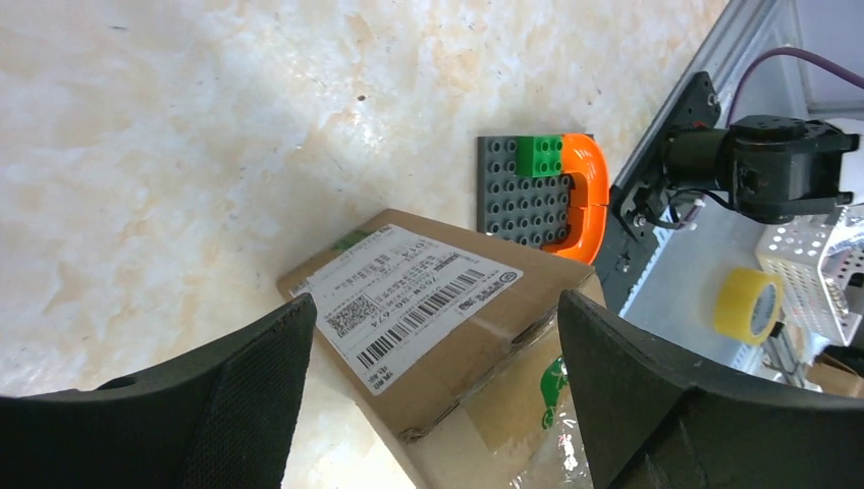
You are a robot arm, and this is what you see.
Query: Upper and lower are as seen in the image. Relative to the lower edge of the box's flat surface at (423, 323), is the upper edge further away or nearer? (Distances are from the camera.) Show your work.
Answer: Normal (right, down, forward): (-0.38, -0.80, -0.46)
Result: Further away.
